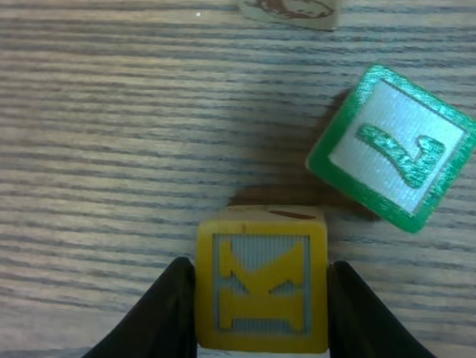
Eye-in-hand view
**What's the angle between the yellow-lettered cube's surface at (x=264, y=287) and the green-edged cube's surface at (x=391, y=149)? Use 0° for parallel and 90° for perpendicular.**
5°.

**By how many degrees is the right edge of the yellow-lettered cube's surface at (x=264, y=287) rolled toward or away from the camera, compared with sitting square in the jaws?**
Toward the camera by 4°.

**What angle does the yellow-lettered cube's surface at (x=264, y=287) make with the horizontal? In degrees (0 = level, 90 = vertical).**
3°.

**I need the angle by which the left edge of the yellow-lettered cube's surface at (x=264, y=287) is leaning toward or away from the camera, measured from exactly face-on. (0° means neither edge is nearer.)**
Away from the camera by 5°.

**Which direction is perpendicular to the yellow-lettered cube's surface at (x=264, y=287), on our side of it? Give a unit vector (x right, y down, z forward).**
[-0.16, -0.01, -0.99]

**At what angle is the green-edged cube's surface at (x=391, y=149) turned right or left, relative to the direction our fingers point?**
Left by 7°.

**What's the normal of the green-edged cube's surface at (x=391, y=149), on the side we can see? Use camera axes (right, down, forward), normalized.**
[-0.20, 0.06, -0.98]

